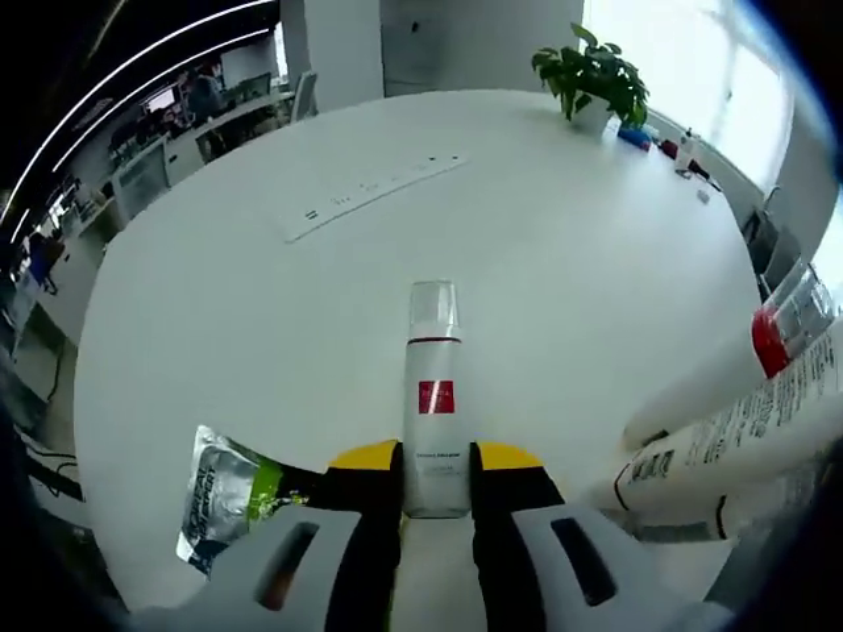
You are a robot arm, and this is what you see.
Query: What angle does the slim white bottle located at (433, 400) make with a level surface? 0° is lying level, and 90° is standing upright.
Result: 1°
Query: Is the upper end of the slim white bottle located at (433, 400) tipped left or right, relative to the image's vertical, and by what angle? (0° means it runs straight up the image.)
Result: Right by 1°
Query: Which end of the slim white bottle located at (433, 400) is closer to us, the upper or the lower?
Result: Lower
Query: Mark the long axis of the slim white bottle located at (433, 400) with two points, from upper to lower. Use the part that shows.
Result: (435, 281) and (431, 517)
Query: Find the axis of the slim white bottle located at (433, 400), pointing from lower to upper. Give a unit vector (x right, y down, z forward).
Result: x=0.04, y=-0.81, z=0.59
